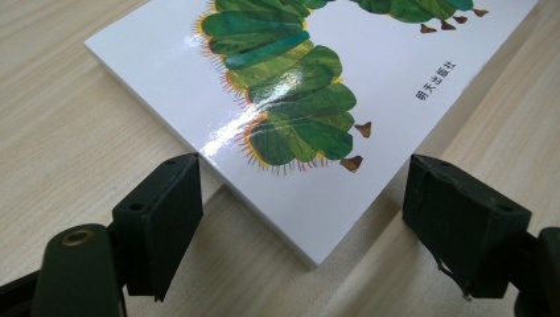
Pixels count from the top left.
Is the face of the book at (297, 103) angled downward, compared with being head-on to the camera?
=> No
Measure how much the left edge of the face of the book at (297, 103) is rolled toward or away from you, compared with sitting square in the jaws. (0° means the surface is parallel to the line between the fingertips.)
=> 1 degree toward me
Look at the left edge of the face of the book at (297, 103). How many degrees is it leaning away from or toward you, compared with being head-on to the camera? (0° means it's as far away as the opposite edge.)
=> 5 degrees toward me
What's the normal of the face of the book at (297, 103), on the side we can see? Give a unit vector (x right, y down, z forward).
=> (0.01, -0.44, -0.90)
